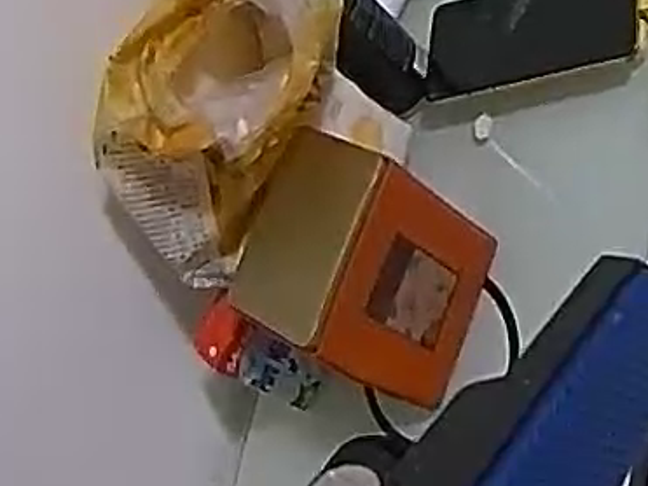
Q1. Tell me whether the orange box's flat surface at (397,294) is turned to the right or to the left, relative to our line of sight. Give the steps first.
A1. Normal (right, down, forward): [0.65, 0.27, -0.71]
Result: Right.

